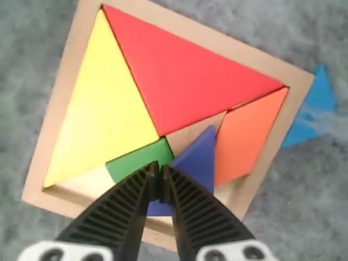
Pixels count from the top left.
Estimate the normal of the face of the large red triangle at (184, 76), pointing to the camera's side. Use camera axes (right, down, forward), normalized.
(0.04, 0.20, -0.98)
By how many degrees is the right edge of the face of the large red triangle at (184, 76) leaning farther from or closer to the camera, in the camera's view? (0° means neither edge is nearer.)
Farther by 4 degrees
